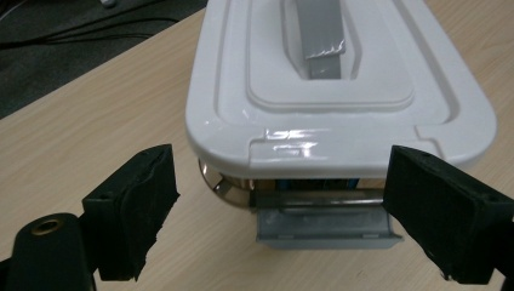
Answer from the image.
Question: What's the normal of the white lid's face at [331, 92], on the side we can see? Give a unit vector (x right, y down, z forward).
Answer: x=-0.01, y=-0.52, z=-0.85

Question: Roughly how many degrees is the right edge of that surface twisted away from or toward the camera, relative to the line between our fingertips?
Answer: 1° toward

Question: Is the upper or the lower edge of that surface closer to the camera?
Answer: lower

